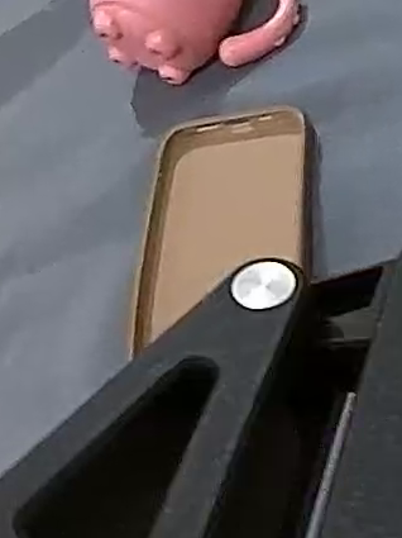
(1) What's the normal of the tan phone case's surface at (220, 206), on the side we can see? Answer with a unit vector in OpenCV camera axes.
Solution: x=-0.54, y=-0.39, z=-0.74
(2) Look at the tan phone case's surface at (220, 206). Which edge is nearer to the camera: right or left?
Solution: the right edge
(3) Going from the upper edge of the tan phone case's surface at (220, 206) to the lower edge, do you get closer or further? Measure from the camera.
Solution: closer
